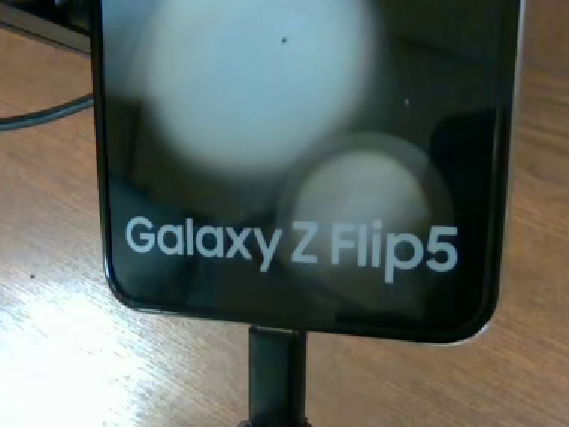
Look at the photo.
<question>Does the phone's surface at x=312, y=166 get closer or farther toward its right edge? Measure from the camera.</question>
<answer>closer</answer>
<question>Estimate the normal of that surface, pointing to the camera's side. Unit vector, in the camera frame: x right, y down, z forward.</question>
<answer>x=-0.24, y=0.04, z=-0.97</answer>
